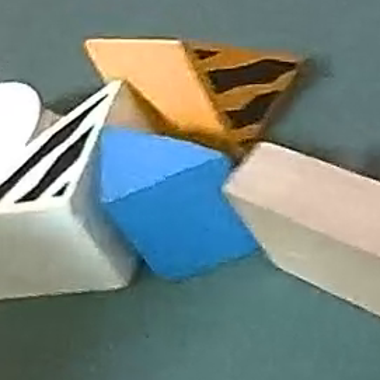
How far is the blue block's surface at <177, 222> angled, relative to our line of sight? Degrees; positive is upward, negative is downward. -45
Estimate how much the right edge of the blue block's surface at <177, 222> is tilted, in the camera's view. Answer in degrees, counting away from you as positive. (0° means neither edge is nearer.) -1
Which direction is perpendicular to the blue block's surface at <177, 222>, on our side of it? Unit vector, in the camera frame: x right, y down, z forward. (-0.01, 0.68, -0.73)
